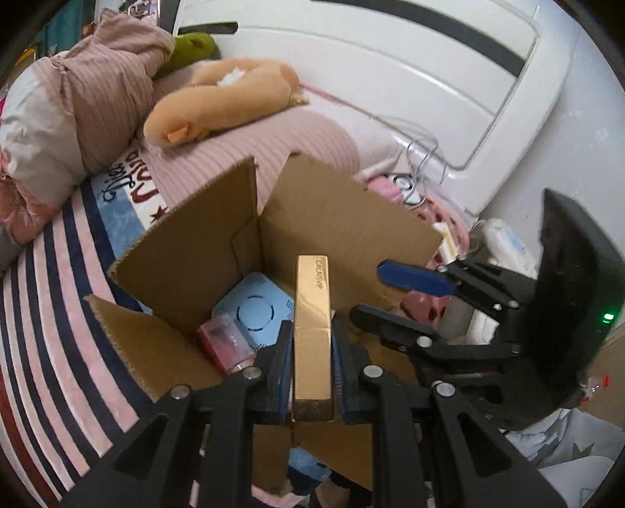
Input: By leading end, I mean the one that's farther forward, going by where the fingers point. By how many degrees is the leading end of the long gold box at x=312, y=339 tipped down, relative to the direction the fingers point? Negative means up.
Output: -43
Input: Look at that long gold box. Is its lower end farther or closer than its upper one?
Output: Closer.
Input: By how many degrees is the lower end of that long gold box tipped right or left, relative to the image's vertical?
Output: 0 degrees.
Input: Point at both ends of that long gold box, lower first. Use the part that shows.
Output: x=312, y=422 and x=312, y=255
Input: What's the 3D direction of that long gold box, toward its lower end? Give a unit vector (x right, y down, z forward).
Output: (0.00, 0.83, -0.56)
